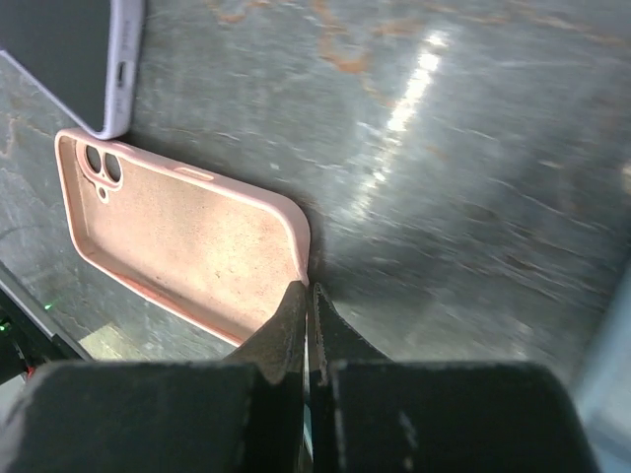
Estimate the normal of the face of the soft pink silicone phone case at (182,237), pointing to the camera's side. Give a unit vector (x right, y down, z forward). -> (-0.52, 0.36, -0.77)
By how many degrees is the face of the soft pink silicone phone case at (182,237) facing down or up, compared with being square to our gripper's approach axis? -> 24 degrees up.
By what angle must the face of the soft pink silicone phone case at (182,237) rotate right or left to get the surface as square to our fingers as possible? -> Turn it 34 degrees right.
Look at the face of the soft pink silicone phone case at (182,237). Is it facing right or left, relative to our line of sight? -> Left.
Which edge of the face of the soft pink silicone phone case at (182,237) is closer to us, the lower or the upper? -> Upper.
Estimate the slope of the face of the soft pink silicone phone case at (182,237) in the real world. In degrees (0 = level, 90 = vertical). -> 0 degrees.
